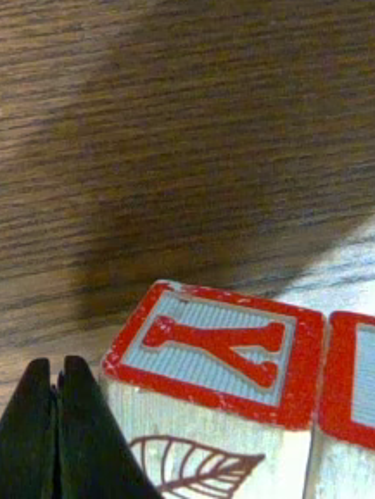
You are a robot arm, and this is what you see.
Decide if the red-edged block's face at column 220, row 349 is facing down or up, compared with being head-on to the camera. Up.
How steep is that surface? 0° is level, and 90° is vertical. 85°.
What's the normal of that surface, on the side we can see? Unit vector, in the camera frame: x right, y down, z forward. x=0.04, y=-0.85, z=-0.52
